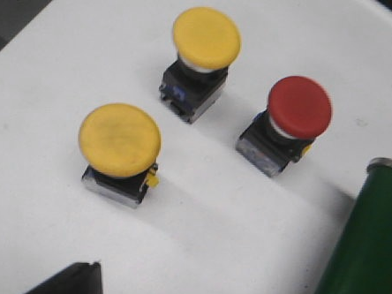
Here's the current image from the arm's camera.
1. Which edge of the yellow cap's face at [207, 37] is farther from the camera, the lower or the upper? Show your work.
Normal (right, down, forward): [0.11, -0.37, -0.92]
Result: upper
